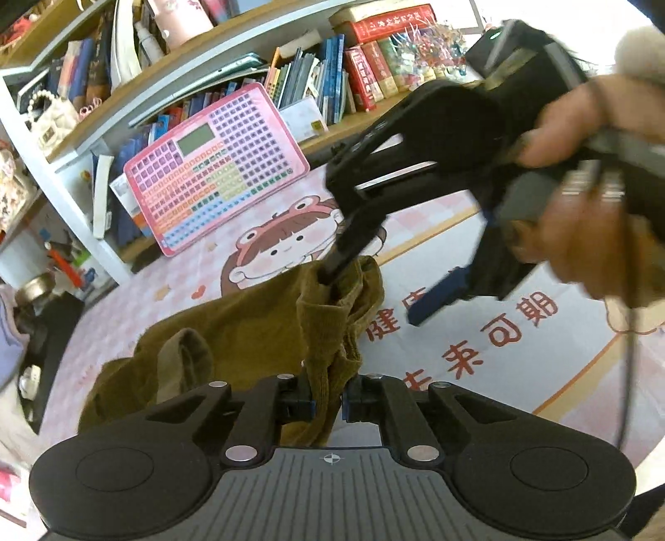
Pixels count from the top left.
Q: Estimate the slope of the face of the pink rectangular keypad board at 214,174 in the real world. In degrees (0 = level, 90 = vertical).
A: 64 deg
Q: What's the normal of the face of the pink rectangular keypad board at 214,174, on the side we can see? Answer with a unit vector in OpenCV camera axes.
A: x=0.14, y=0.14, z=-0.98
